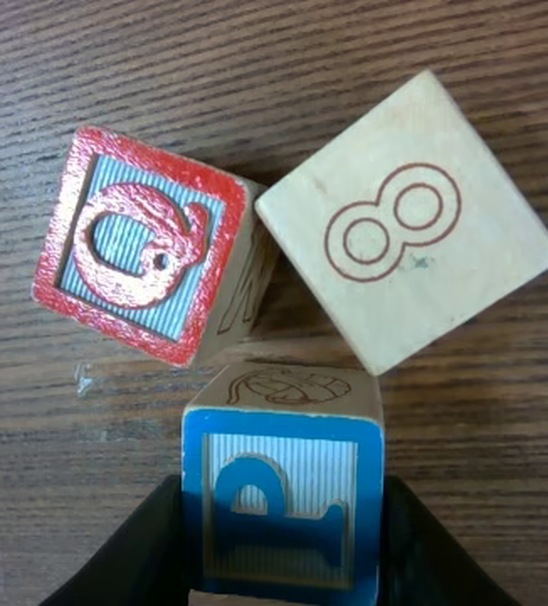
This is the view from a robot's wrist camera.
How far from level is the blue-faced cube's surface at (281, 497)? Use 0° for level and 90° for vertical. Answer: 5 deg
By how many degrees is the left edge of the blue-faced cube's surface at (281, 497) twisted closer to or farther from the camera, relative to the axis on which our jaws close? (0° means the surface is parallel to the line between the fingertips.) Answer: farther by 9 deg
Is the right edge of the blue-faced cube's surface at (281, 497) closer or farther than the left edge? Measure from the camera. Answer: closer
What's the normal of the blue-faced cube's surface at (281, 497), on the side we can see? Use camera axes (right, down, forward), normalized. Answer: (-0.18, 0.06, -0.98)
